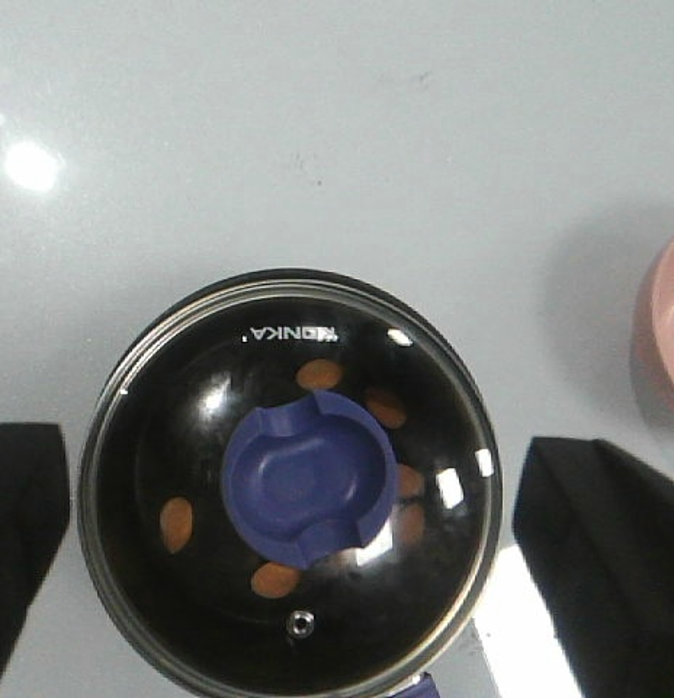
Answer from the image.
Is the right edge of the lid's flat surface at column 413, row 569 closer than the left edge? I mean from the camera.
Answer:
No
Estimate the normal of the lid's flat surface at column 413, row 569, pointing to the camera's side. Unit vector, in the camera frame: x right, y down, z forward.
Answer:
(0.14, -0.15, -0.98)
